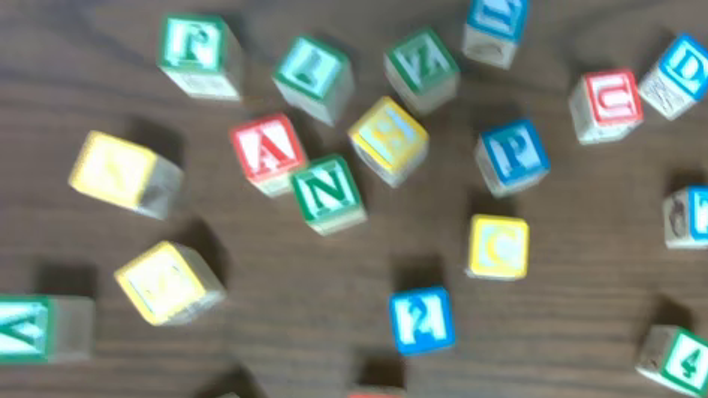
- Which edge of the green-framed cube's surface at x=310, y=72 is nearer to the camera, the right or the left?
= right
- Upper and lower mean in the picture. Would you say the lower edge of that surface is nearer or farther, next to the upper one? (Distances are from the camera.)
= nearer
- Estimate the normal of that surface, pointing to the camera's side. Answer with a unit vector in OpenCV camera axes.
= x=-0.11, y=-0.22, z=-0.97
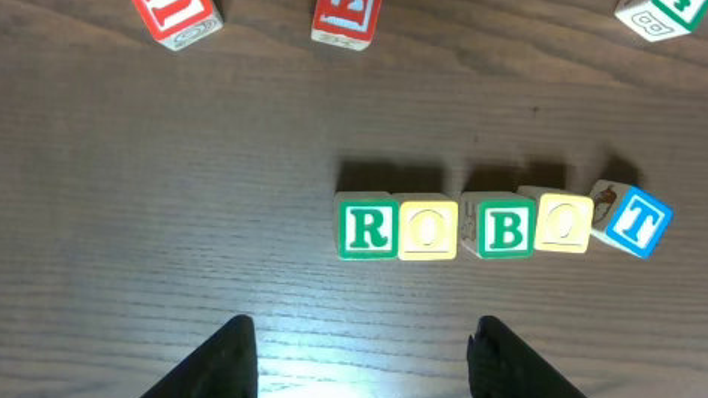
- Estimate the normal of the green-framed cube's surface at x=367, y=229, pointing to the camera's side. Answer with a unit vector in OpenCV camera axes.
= x=0.08, y=0.14, z=-0.99
